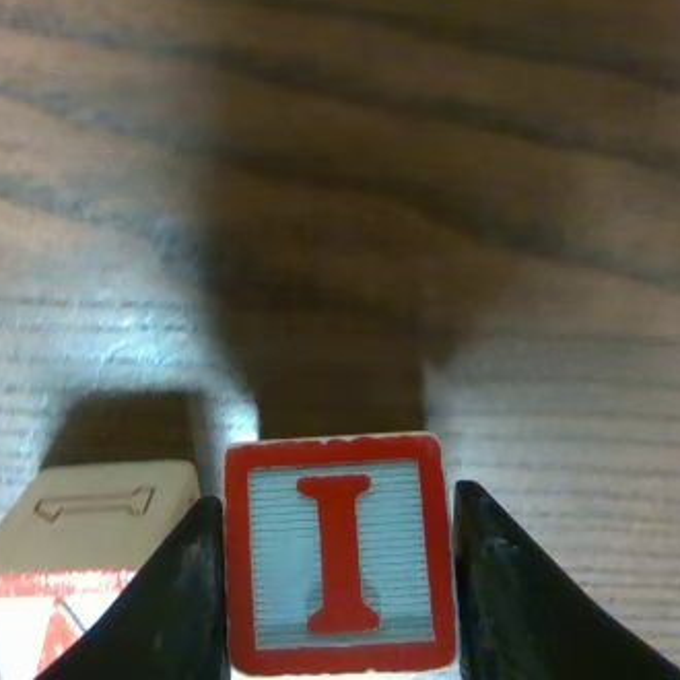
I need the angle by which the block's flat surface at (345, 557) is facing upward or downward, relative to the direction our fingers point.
41 degrees up

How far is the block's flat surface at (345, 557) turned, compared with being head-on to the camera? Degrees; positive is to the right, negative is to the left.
1

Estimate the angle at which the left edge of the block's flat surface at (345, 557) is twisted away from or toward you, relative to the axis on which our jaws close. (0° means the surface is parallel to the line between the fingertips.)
0 degrees

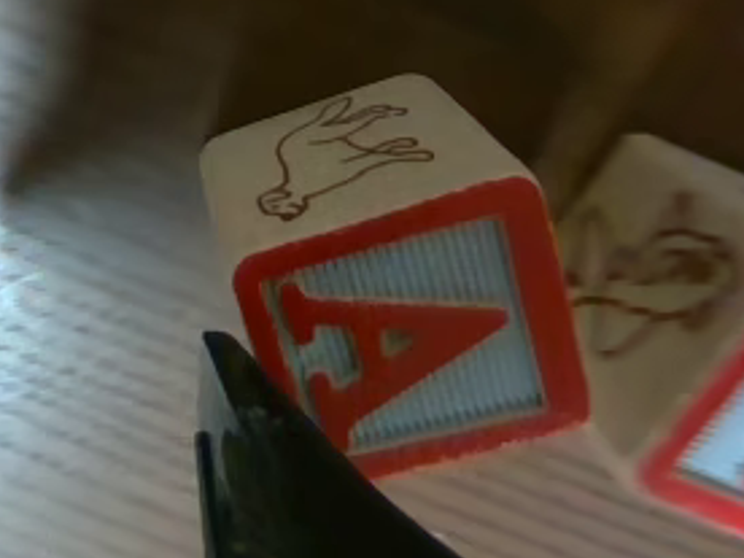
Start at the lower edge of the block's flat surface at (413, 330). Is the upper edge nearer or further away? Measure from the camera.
nearer

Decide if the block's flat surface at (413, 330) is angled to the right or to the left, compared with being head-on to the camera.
right

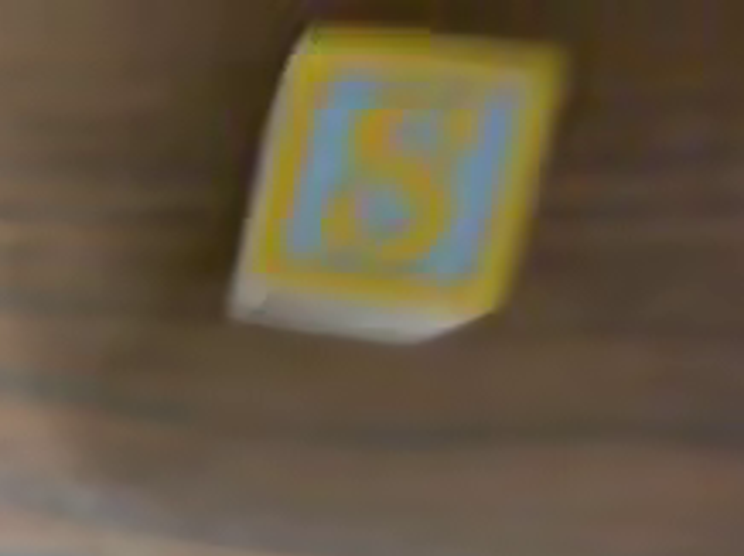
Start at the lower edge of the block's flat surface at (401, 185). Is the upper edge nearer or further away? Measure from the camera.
further away

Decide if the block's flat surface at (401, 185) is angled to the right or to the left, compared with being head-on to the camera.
right

